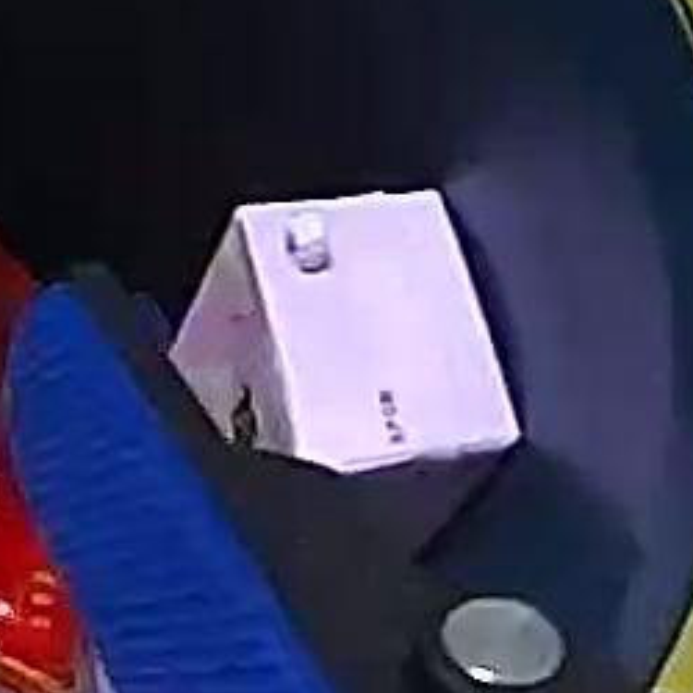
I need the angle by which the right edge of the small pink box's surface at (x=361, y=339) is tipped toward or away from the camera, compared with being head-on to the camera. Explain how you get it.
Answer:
Normal (right, down, forward): x=0.30, y=-0.48, z=-0.83
Result: 21° away from the camera.
